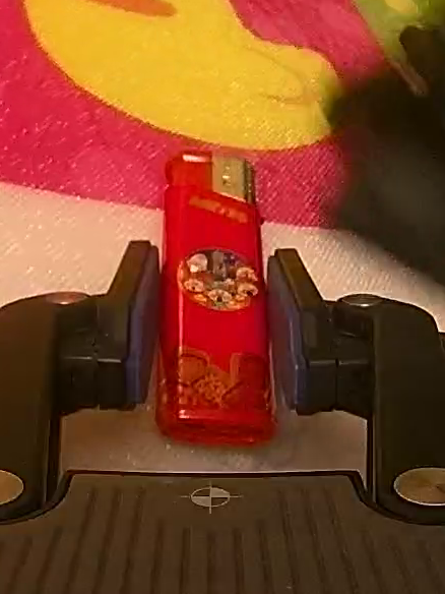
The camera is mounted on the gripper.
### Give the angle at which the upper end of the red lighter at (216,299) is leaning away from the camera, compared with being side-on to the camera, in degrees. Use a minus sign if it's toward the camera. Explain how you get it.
Ends: upper (214,152); lower (218,444)
Axis, lower to upper (right, down, forward): (-0.02, -0.81, 0.58)
Result: 37

